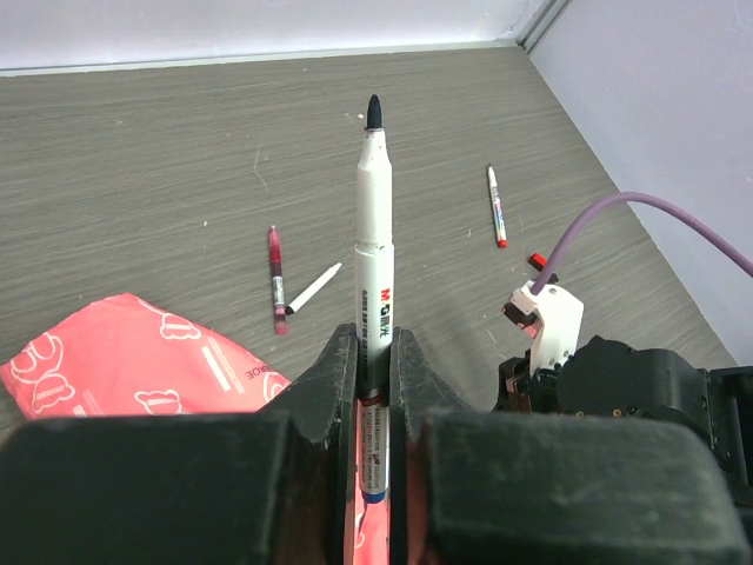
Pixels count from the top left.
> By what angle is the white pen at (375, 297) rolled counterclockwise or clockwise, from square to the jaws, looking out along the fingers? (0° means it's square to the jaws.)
0 deg
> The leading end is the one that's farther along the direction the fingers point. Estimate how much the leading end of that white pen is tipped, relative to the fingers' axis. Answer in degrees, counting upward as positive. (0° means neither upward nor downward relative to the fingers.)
67
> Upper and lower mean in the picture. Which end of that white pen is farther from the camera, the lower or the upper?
the lower end
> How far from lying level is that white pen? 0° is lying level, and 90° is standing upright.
49 deg
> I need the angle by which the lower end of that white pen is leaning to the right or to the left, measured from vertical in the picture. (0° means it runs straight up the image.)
to the left by 1 deg
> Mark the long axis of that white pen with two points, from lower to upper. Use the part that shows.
(373, 503) and (377, 95)
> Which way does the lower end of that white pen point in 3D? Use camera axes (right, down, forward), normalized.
[-0.01, 0.89, 0.46]
